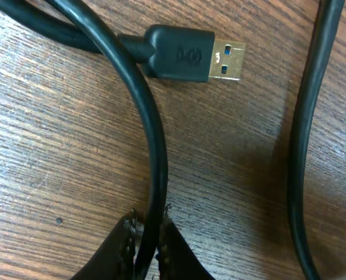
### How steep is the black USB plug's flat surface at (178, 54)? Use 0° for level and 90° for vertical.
2 degrees

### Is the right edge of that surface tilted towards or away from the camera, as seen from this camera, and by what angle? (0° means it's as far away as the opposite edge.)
15 degrees away

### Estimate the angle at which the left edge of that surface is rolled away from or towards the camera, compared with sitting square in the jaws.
9 degrees towards

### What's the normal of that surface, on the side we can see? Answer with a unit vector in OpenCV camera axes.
(0.24, 0.34, -0.91)

